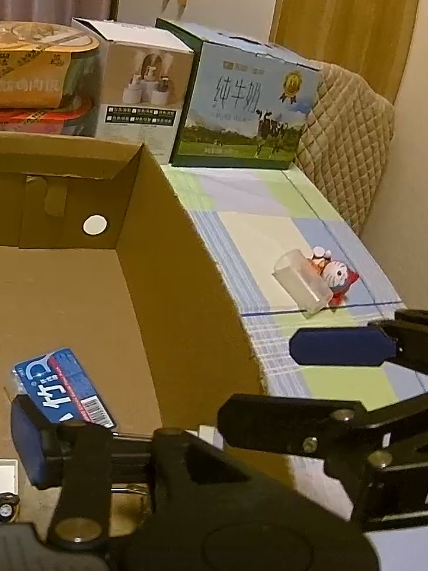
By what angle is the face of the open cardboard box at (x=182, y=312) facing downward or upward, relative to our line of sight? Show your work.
Normal (right, down, forward): x=-0.85, y=-0.02, z=-0.52
Result: Upward by 1°.
